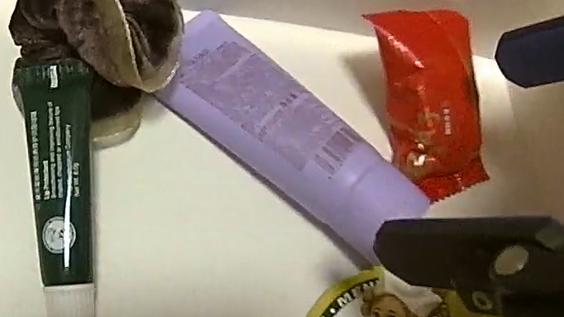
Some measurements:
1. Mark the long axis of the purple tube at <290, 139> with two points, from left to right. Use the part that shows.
<170, 47> and <405, 236>
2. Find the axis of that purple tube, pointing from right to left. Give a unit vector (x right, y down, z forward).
[-0.75, -0.60, 0.26]
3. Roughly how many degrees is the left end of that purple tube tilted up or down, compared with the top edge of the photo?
up by 39 degrees
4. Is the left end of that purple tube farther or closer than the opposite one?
farther
